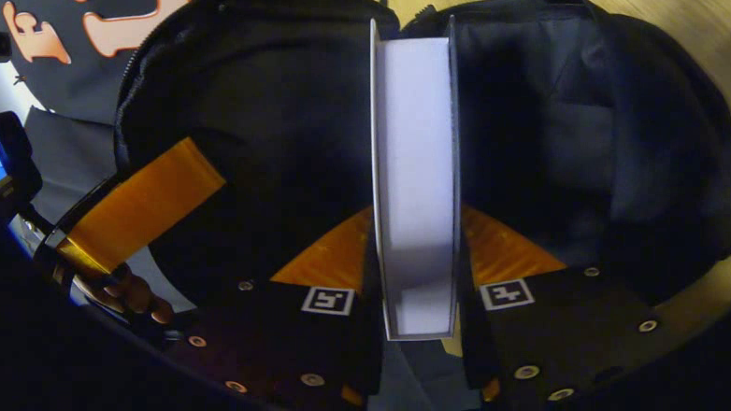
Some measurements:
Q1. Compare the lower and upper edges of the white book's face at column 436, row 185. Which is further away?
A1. the lower edge

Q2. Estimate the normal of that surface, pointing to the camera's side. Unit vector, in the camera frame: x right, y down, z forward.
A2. [-0.16, 0.29, -0.94]

